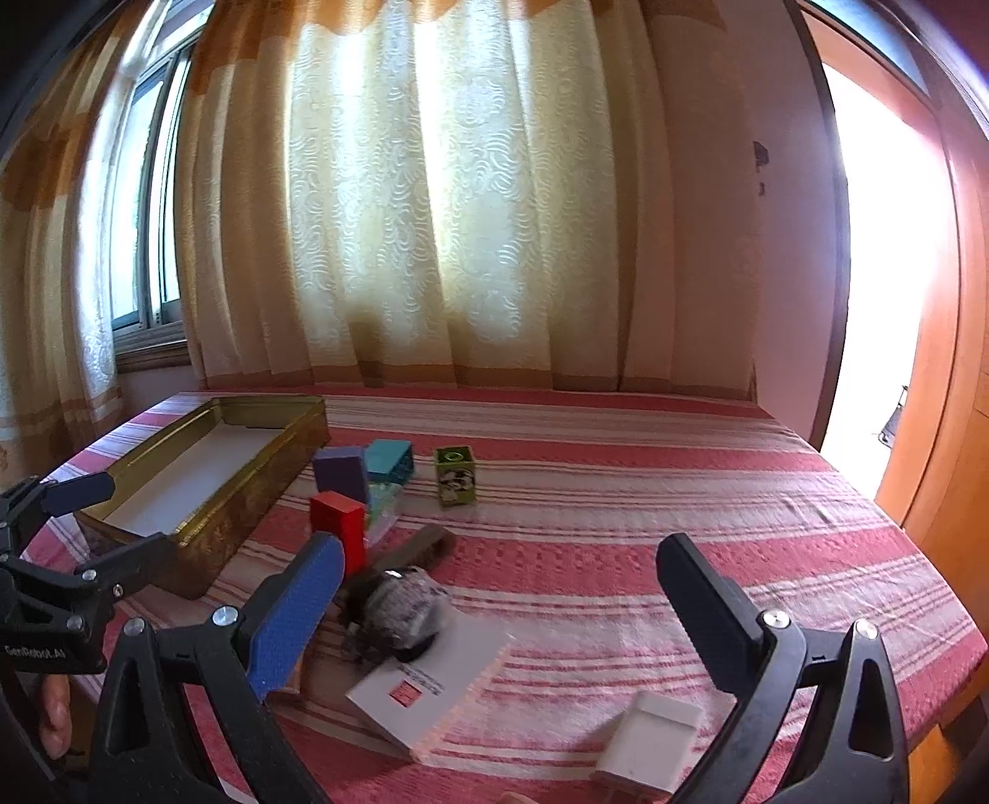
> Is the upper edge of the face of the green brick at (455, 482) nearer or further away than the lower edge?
nearer
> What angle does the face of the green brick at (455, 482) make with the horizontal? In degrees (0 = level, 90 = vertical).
90 deg
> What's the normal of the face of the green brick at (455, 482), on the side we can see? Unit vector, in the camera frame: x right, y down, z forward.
[0.16, 0.34, -0.93]
